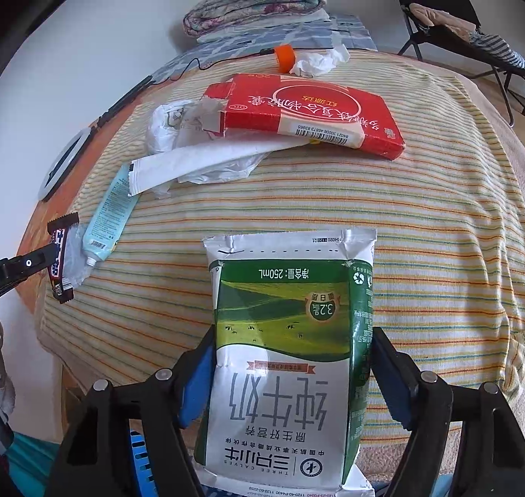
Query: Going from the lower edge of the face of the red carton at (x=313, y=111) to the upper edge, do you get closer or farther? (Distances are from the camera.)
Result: farther
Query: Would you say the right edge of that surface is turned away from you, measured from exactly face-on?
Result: yes
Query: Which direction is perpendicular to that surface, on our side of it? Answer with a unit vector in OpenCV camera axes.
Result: x=0.09, y=-0.38, z=-0.92
